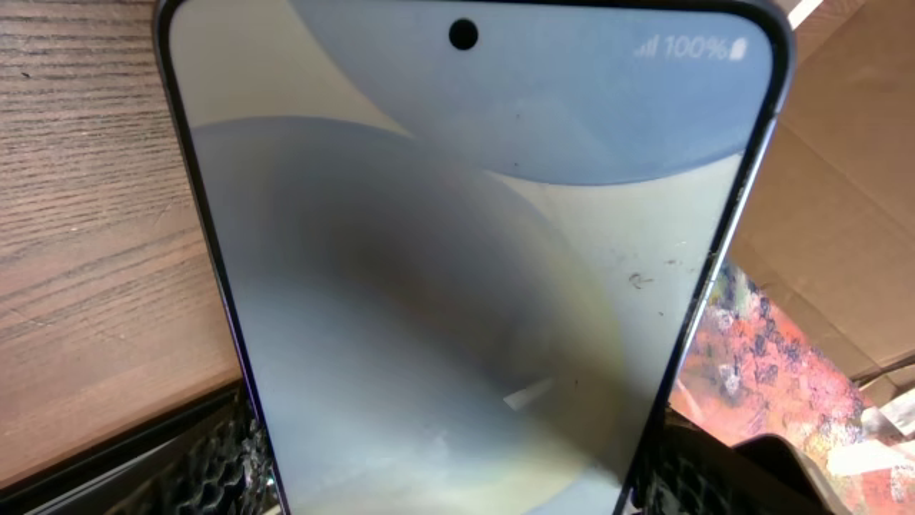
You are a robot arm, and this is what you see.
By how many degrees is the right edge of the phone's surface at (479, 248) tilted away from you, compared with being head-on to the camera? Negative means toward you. 0
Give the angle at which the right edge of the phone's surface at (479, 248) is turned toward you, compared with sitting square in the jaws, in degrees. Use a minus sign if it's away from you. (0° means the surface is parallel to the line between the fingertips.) 2
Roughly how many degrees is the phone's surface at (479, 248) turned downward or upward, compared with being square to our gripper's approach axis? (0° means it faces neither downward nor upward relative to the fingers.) down by 4°
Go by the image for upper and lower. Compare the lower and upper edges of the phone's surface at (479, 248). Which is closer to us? upper
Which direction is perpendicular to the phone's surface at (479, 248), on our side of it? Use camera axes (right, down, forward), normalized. [-0.04, 0.50, -0.86]
